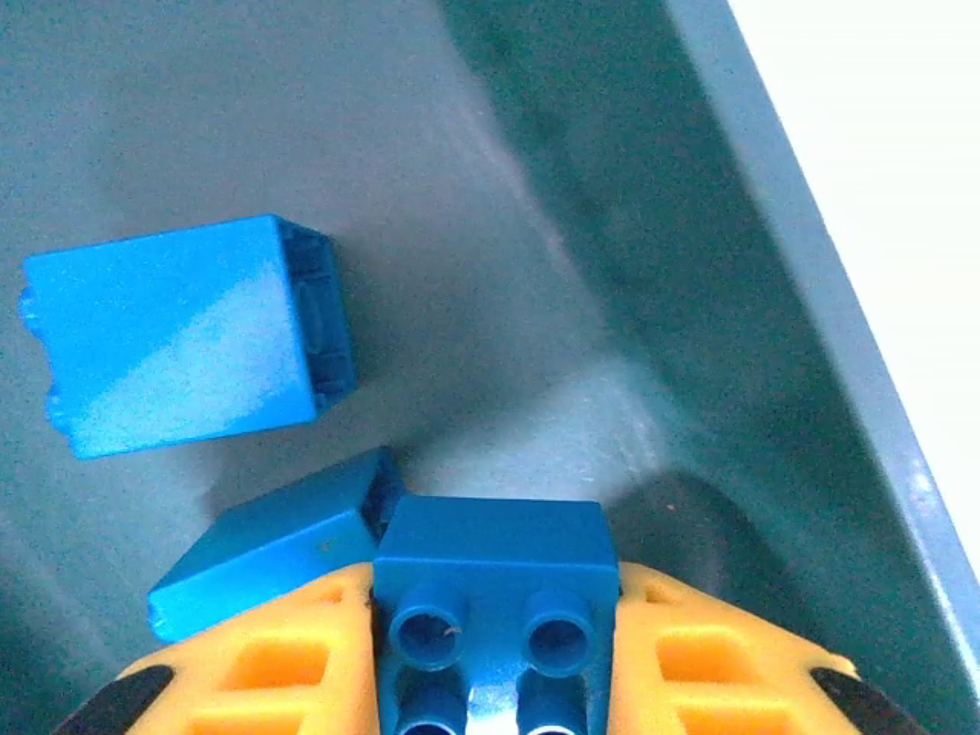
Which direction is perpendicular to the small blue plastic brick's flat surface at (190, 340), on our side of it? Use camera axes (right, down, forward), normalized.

(0.03, 0.13, -0.99)

